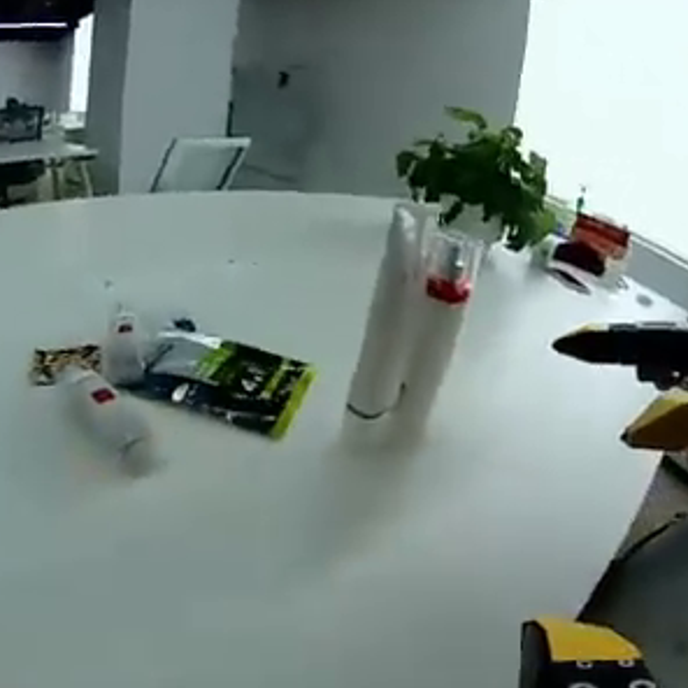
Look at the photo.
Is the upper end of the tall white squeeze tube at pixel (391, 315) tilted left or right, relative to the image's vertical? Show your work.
Ends: upper (411, 207); lower (366, 423)
Result: right
